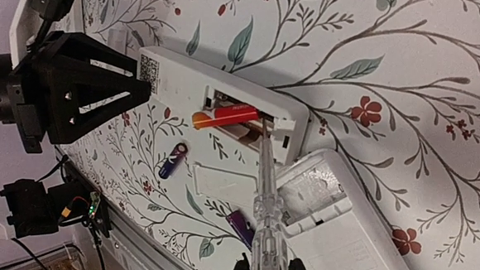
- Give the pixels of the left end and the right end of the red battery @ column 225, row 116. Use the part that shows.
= column 192, row 121 and column 257, row 111
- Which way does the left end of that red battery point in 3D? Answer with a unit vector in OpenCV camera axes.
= (-0.89, 0.11, 0.45)
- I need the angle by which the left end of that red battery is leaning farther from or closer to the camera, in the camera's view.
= Farther by 29 degrees.
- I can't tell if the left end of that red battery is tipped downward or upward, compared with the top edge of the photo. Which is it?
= Down.
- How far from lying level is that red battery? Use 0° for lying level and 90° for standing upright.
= 15 degrees.
